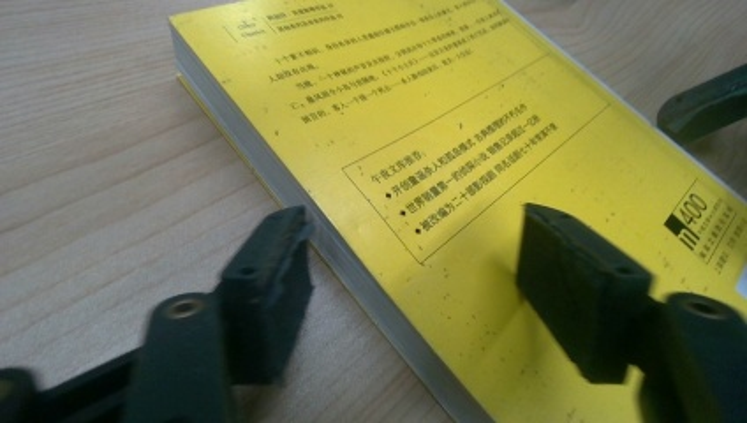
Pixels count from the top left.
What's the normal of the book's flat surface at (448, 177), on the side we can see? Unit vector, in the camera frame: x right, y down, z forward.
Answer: (0.27, -0.46, -0.84)
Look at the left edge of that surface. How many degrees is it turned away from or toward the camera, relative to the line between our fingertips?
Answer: toward by 16 deg
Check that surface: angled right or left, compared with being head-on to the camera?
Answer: right
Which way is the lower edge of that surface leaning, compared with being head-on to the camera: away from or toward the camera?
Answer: toward
